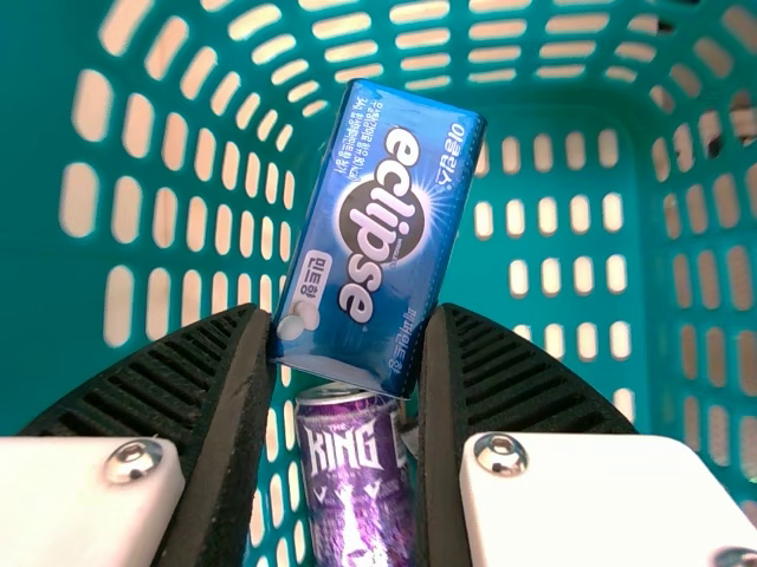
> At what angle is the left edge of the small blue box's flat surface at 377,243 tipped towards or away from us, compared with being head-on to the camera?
2° towards us
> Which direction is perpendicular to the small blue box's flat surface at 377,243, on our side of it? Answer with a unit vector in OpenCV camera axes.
(0.04, -0.02, -1.00)
